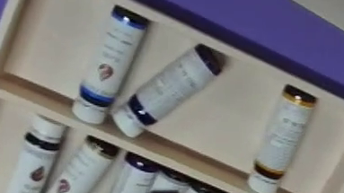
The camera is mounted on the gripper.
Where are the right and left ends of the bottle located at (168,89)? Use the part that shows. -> (217,52) and (118,127)
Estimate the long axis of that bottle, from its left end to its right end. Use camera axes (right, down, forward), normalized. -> (0.79, -0.59, -0.17)
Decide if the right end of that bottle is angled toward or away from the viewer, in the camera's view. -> Toward.
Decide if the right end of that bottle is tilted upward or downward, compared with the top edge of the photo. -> Up.
